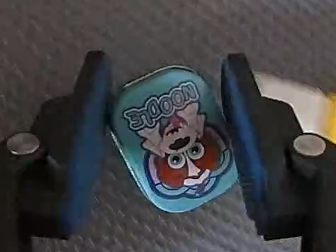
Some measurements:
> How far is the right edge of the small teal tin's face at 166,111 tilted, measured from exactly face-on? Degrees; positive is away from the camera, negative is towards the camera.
8
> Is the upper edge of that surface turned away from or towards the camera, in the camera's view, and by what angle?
5 deg away from the camera
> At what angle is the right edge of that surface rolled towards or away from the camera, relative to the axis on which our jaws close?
7 deg away from the camera
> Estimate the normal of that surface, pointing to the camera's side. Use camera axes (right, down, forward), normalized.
[0.14, -0.06, -0.99]
